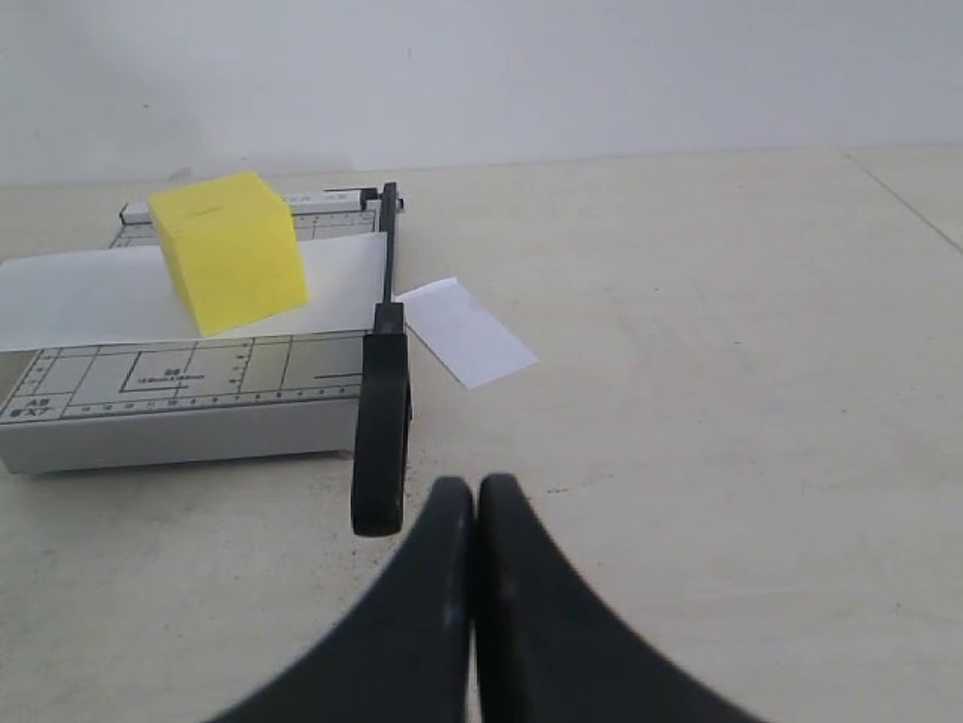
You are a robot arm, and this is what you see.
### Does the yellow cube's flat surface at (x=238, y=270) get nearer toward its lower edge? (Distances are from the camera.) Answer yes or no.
No.

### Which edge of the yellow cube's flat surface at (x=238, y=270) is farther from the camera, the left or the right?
The right edge.

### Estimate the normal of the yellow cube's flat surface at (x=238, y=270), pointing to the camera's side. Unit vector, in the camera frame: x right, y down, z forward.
[0.53, 0.49, -0.70]

